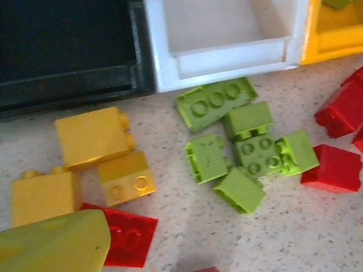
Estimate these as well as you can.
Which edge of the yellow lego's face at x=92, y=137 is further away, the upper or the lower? The upper edge
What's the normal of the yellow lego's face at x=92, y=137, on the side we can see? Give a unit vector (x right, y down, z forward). x=0.09, y=-0.20, z=-0.98
